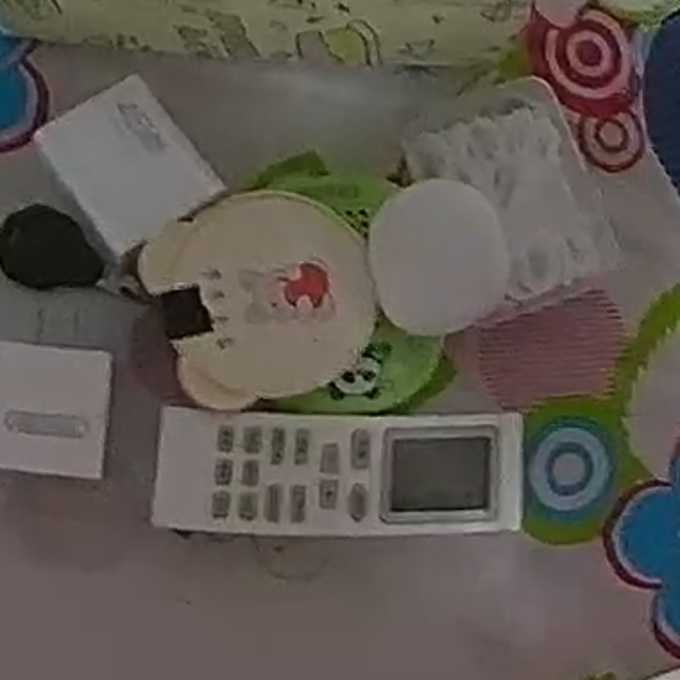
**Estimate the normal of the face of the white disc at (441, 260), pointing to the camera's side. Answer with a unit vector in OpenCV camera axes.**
x=-0.26, y=0.01, z=-0.97

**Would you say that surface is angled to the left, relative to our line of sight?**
yep

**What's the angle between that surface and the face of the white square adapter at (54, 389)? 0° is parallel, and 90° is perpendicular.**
26 deg

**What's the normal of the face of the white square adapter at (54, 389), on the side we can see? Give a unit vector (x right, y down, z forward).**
x=0.15, y=-0.18, z=-0.97

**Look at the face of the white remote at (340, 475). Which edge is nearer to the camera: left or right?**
the left edge

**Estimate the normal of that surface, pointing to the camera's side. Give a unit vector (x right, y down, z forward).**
x=0.15, y=-0.18, z=-0.97

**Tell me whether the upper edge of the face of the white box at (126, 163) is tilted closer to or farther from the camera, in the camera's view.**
farther from the camera

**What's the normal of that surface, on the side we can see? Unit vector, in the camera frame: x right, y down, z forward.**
x=0.12, y=-0.13, z=-0.98

